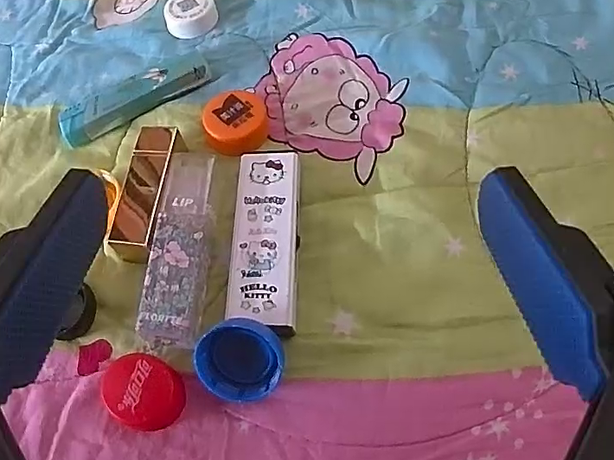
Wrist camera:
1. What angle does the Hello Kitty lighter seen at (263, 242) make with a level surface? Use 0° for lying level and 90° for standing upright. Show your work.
Ends: upper (269, 150); lower (258, 333)
Axis, lower to upper (right, down, forward): (0.01, -0.91, 0.43)
Up: (-0.08, -0.42, -0.90)
Result: 0 deg.
